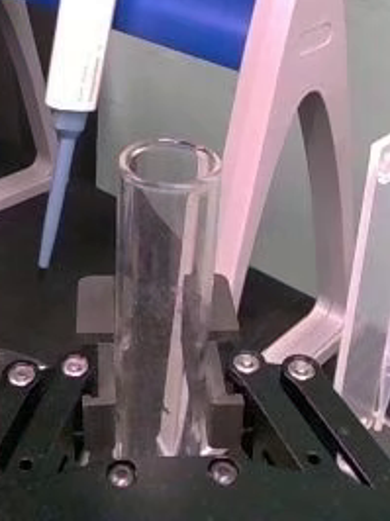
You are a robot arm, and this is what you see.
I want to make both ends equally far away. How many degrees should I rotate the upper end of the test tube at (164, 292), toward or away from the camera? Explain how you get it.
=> Ends: upper (171, 140); lower (157, 461)
Axis, lower to upper (right, down, forward): [0.06, -0.88, -0.47]
Result: turn it away from the camera by 32 degrees
